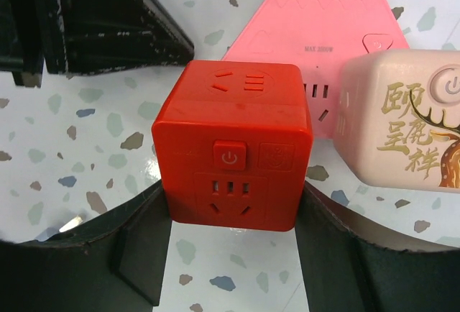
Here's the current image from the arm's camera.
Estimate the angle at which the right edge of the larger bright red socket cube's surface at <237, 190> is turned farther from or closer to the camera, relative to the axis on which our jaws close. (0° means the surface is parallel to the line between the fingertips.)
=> Closer by 5°.
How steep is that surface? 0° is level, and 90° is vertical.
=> 34°.
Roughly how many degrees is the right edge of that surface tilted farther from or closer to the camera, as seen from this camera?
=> Closer by 6°.
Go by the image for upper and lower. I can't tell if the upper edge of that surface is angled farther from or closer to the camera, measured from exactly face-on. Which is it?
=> Closer.
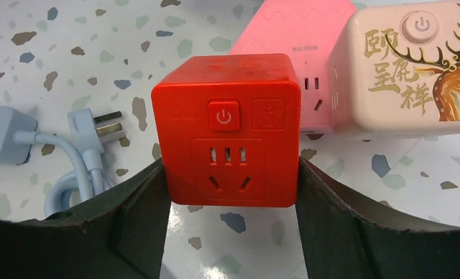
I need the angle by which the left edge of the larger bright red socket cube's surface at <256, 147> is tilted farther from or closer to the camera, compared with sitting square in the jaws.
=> Farther by 5°.
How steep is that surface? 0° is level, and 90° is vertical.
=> 41°.
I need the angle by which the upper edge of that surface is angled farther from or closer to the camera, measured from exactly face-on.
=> Closer by 28°.
